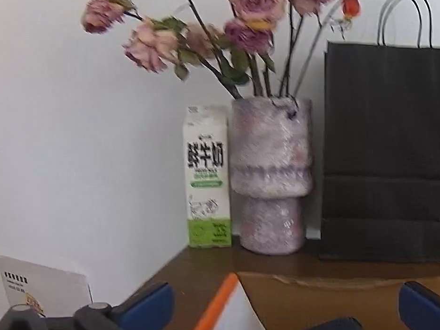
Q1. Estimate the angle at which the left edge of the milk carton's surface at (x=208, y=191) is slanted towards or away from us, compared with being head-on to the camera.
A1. Away by 7°.

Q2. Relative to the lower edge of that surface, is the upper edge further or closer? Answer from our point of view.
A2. Closer.

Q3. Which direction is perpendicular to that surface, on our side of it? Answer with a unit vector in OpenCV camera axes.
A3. [-0.10, 0.10, -0.99]

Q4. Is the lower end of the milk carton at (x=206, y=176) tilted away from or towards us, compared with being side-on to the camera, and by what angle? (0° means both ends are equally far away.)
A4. Away by 7°.

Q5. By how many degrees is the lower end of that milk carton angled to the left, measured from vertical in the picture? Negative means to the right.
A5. -3

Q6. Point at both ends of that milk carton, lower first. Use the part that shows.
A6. (x=211, y=247) and (x=204, y=105)

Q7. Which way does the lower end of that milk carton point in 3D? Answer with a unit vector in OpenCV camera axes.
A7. [0.05, 0.99, 0.09]

